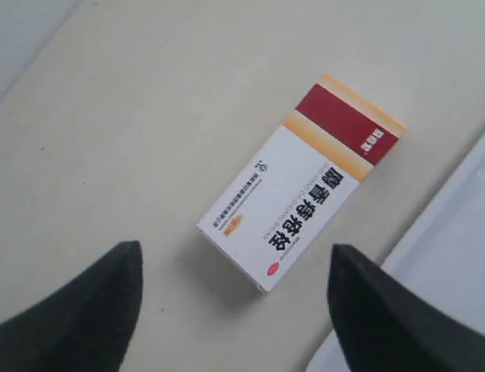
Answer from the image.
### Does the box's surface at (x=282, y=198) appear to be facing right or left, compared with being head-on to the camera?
Left

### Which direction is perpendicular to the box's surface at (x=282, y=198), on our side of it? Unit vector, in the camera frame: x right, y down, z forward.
(-0.25, -0.15, -0.96)

